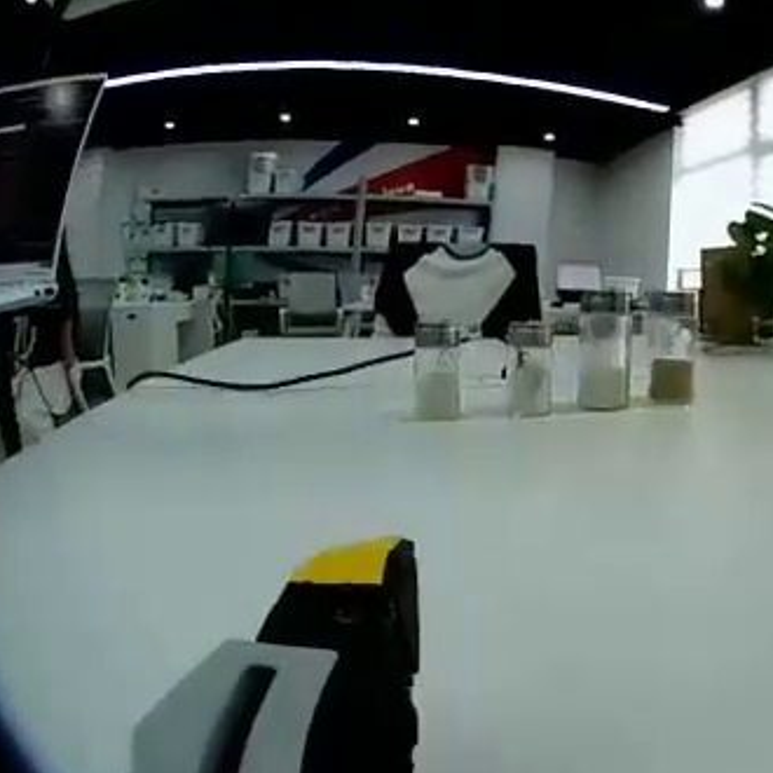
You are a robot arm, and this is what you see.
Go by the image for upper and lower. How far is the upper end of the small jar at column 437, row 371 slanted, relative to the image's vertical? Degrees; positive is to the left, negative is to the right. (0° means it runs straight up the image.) 2
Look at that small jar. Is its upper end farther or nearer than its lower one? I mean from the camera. nearer
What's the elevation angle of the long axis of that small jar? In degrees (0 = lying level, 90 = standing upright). 89 degrees
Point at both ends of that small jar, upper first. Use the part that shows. column 436, row 322 and column 440, row 420
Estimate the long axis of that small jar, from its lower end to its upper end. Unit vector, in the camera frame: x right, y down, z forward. (-0.05, -0.98, -0.17)
